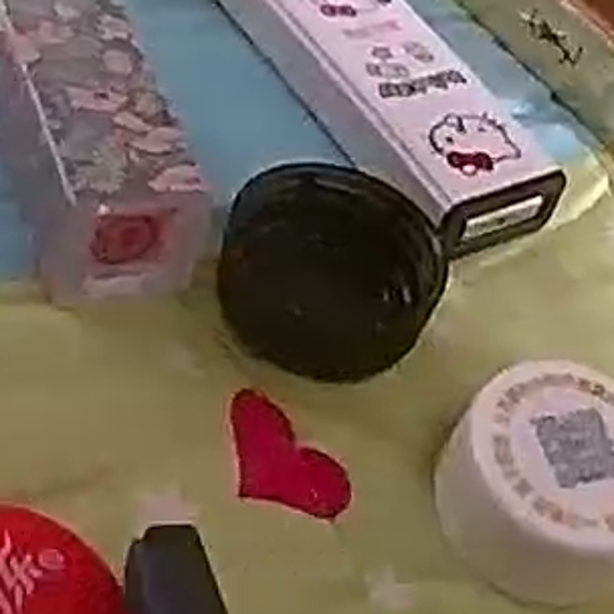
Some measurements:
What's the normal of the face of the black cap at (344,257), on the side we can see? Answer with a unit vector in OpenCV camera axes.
[0.31, -0.50, -0.81]
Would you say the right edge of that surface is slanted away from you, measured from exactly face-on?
Yes.
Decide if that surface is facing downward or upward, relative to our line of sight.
Up.
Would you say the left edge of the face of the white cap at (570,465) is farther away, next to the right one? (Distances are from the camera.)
No.
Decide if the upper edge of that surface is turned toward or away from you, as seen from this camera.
Away.
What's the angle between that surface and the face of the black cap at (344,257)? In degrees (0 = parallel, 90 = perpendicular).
10°.
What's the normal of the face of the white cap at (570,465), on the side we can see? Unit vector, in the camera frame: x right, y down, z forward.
[0.23, -0.64, -0.73]
